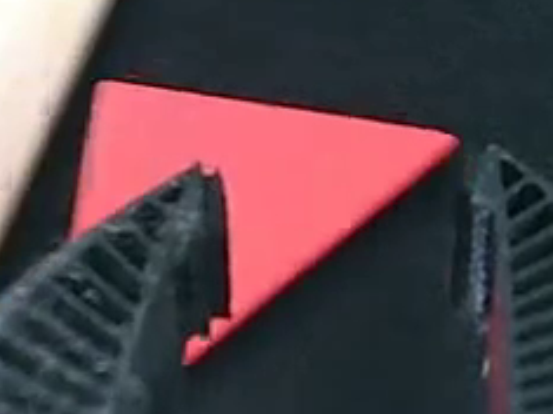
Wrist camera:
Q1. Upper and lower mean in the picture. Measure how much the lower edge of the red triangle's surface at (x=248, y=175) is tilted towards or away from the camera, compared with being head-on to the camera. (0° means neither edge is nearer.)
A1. 19° towards.

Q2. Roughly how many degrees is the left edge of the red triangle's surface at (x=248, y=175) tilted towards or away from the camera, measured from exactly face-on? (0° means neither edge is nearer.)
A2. 10° towards.

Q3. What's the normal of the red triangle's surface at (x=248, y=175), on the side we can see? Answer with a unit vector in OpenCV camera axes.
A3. x=0.20, y=-0.30, z=-0.93

